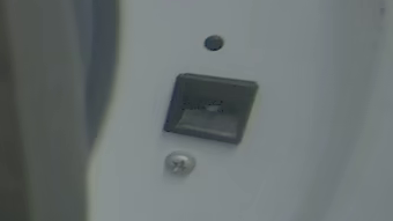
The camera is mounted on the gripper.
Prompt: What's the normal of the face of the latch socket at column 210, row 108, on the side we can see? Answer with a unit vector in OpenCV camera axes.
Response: (-0.17, 0.32, -0.93)

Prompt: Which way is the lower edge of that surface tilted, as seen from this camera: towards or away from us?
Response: Away

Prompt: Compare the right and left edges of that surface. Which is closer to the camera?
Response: Right

